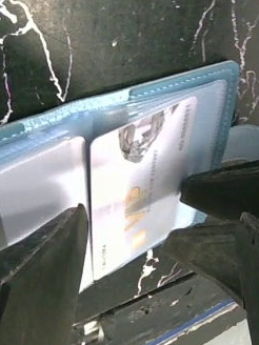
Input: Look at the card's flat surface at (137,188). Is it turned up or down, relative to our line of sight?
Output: Down
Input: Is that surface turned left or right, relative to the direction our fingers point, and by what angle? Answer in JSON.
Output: {"direction": "right", "degrees": 40}
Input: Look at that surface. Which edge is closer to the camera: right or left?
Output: The left edge
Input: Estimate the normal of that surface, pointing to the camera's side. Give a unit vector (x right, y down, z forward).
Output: (0.59, 0.54, -0.61)
